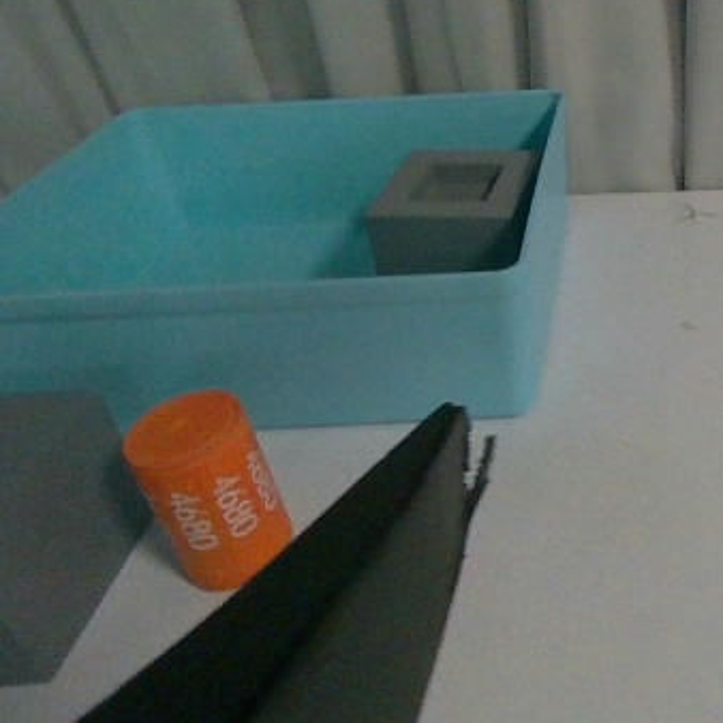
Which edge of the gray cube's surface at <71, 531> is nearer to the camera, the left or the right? Left.
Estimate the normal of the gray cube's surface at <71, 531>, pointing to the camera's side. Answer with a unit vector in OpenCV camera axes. [0.95, 0.00, -0.32]
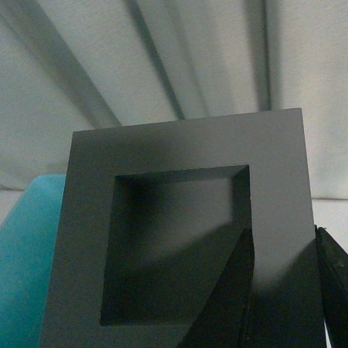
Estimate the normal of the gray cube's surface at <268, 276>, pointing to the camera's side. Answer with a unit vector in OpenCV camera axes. [-0.34, -0.29, -0.89]
